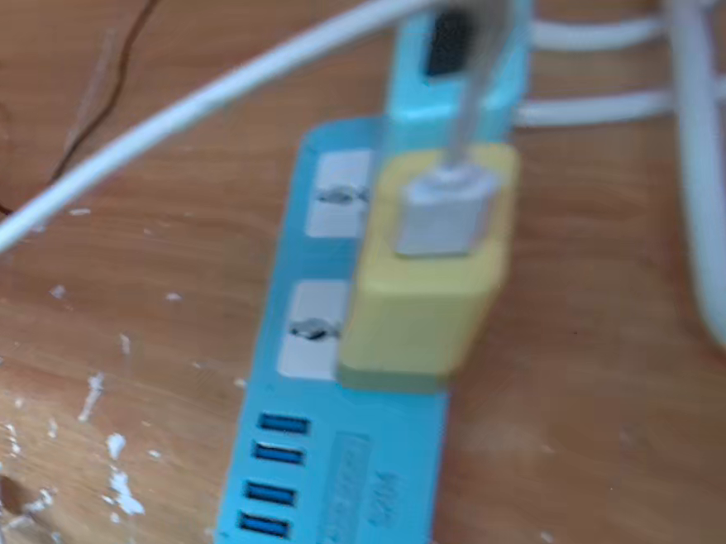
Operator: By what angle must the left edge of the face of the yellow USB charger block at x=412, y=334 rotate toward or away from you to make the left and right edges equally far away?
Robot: Turn it 2° toward me
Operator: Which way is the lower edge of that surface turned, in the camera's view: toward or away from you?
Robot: Away from me
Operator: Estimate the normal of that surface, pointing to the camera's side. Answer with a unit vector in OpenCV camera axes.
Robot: (-0.03, 0.77, -0.64)
